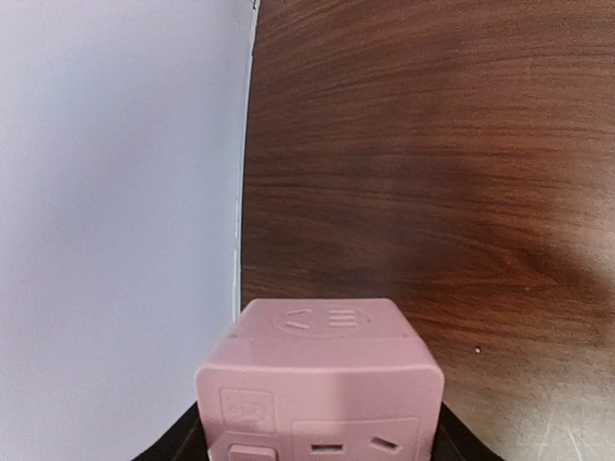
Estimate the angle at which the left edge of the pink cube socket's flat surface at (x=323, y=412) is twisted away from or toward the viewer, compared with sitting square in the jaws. 2° away from the viewer
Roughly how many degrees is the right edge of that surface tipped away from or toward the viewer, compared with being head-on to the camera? 2° toward the viewer
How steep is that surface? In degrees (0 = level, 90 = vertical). 36°
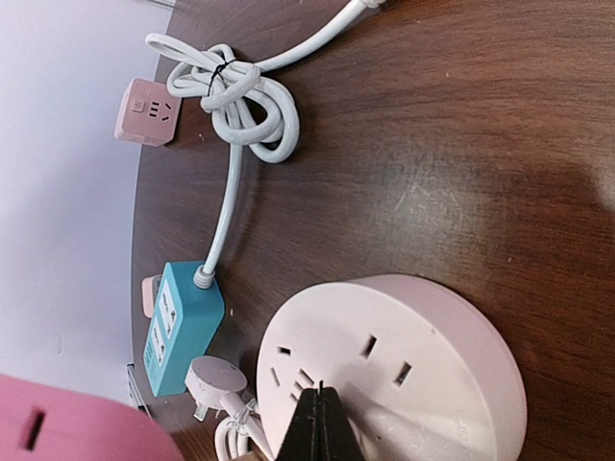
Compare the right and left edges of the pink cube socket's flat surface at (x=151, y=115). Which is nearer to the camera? The left edge
